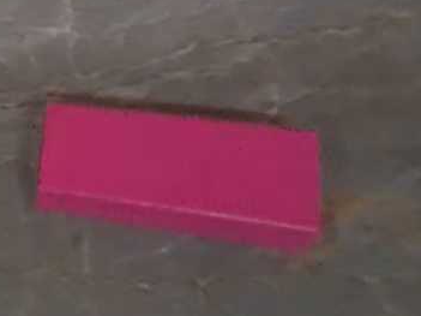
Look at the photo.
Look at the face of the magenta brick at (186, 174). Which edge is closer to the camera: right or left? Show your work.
Normal (right, down, forward): [0.20, -0.43, -0.88]
Result: left
